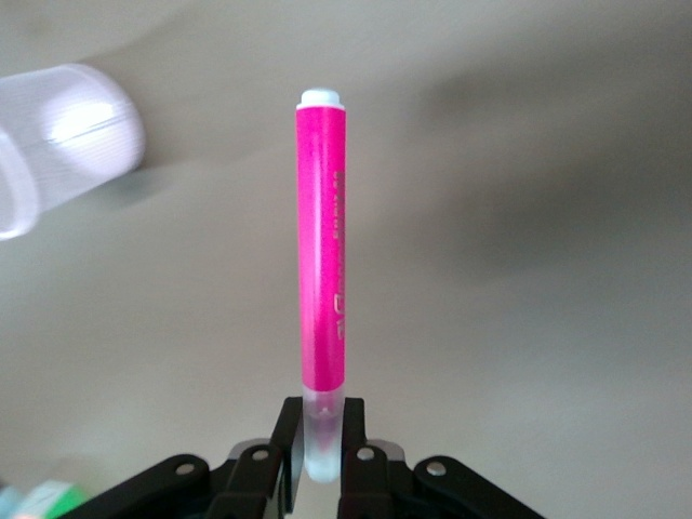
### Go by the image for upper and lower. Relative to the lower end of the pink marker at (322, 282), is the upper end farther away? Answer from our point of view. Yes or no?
no

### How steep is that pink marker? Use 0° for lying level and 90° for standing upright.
19 degrees

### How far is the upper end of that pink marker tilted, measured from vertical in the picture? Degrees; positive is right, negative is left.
-1

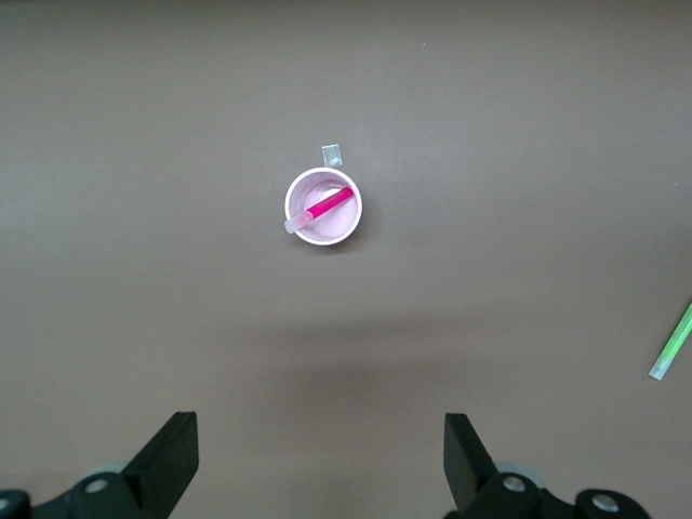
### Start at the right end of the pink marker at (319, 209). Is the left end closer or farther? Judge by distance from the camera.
closer

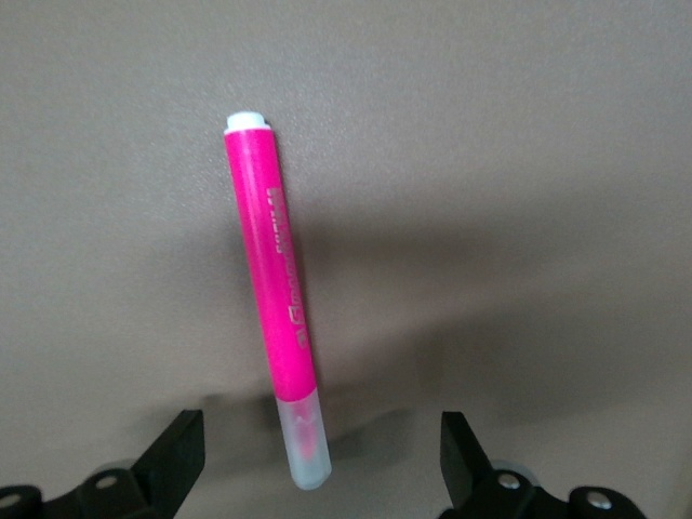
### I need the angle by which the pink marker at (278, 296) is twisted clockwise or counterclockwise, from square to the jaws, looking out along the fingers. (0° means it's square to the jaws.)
counterclockwise by 6 degrees

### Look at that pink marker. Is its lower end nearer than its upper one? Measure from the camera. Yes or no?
no

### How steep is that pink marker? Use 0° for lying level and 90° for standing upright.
1 degree

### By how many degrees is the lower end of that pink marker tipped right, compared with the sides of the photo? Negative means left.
10

